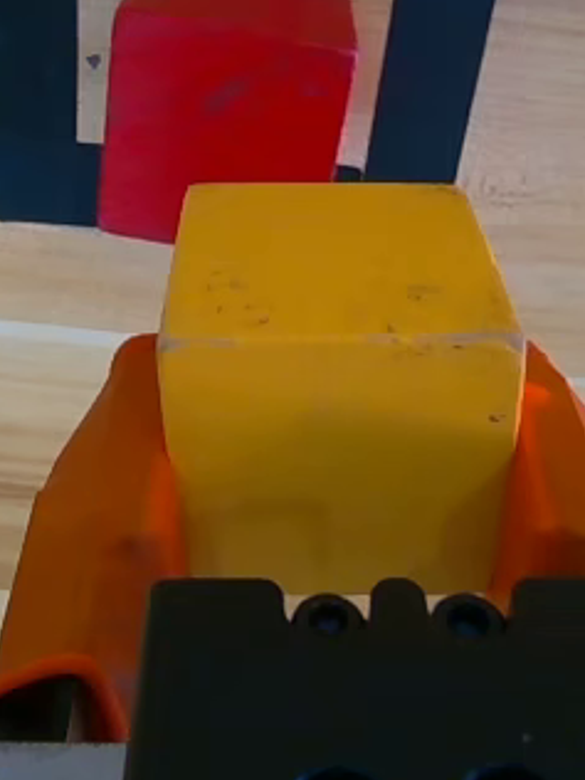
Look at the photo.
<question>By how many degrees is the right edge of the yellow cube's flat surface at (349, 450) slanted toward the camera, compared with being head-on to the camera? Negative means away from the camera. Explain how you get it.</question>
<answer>Normal (right, down, forward): x=0.01, y=0.55, z=-0.83
Result: -4</answer>
